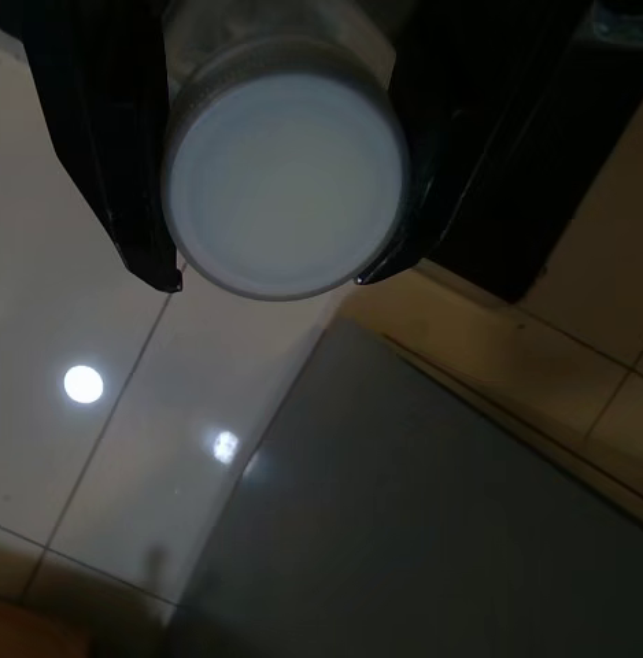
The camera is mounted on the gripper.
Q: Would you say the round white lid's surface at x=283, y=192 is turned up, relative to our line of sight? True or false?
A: false
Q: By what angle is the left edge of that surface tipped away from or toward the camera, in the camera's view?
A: 7° toward the camera
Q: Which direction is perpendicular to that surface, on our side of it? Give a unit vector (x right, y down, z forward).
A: x=0.16, y=0.62, z=-0.77
